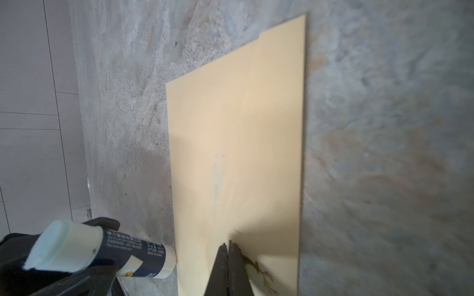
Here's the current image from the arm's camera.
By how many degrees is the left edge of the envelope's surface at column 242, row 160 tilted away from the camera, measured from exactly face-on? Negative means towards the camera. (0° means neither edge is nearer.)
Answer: 38
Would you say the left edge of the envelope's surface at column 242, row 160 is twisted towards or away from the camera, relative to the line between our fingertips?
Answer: away
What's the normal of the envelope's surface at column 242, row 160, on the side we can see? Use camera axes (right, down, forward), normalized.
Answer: x=-0.64, y=0.05, z=-0.77
